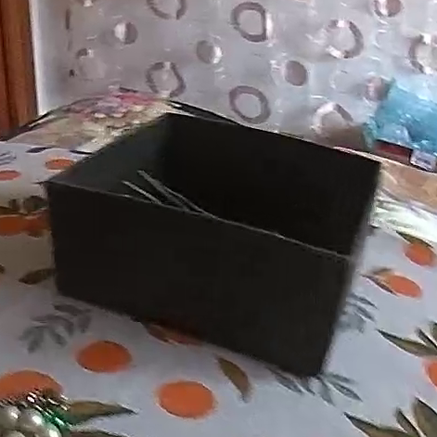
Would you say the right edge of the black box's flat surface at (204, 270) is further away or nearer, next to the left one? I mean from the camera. Nearer.
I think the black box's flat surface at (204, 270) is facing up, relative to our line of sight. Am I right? No.
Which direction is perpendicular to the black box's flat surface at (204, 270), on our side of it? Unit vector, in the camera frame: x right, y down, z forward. [-0.34, 0.38, -0.86]
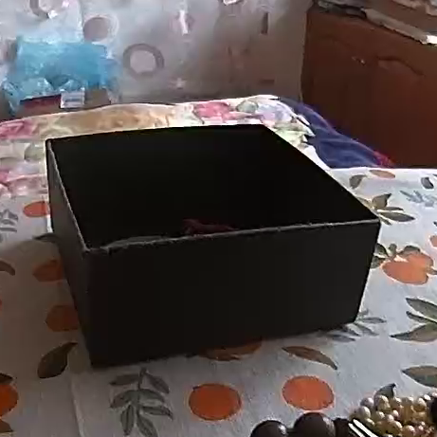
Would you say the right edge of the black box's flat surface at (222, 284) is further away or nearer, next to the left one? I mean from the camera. Further away.
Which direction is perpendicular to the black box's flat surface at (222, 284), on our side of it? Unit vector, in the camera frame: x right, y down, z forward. [0.35, 0.46, -0.82]
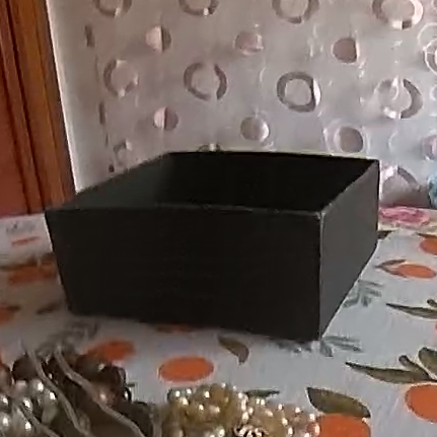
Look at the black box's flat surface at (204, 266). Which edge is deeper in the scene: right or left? Left.
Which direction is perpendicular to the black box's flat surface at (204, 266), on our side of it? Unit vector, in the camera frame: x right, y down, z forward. [-0.38, 0.30, -0.88]
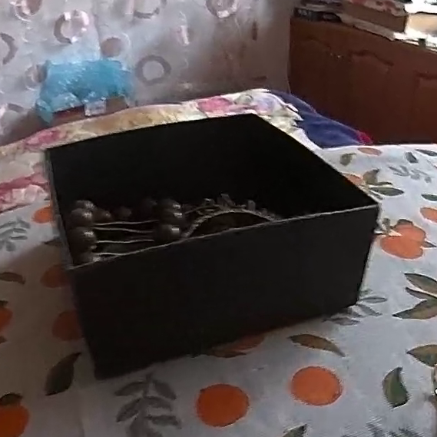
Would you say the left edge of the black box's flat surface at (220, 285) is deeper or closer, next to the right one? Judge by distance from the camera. Closer.
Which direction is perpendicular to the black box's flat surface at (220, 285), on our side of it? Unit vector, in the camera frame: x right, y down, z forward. [0.37, 0.47, -0.80]
